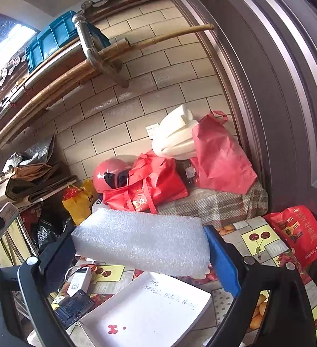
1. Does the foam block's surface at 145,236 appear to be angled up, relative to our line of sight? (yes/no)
Yes
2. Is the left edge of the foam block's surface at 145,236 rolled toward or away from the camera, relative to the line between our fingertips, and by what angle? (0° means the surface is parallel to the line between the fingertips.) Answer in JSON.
{"direction": "toward", "degrees": 1}
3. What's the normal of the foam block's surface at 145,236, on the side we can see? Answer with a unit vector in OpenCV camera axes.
(0.05, -0.95, -0.31)
